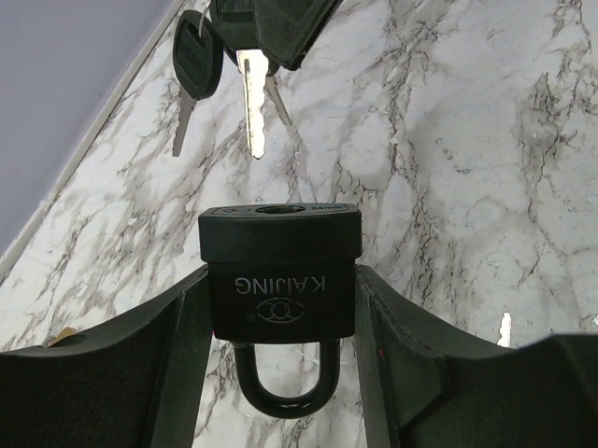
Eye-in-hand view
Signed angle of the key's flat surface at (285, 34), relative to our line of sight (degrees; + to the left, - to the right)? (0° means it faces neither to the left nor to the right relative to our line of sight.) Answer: 4
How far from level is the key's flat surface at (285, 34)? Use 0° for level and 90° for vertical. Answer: 48 deg
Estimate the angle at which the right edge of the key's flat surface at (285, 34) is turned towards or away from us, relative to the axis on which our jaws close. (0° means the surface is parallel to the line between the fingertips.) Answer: 2 deg towards us
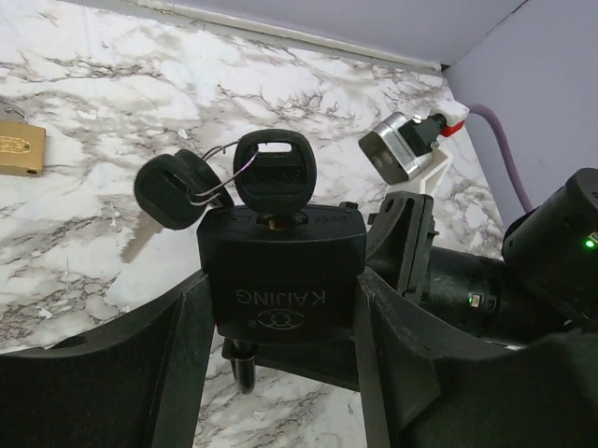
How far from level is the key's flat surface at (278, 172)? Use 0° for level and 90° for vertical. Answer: 44 deg
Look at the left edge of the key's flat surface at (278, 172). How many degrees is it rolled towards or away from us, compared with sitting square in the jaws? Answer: 3 deg away from us
